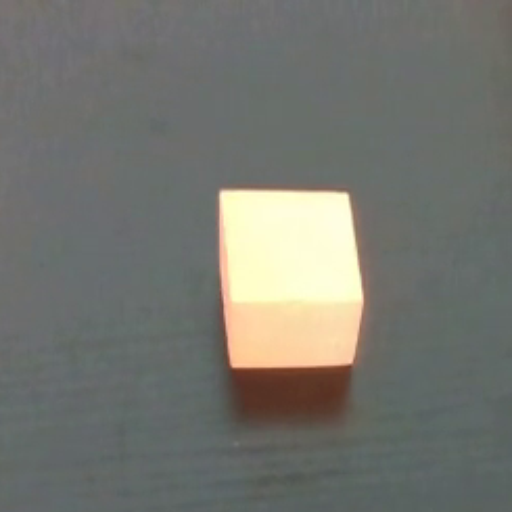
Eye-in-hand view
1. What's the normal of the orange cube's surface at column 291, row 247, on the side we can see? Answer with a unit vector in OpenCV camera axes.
[0.02, -0.58, -0.81]
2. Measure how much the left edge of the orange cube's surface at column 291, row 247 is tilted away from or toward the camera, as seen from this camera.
3° toward
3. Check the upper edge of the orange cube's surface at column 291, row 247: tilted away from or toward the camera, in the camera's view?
away
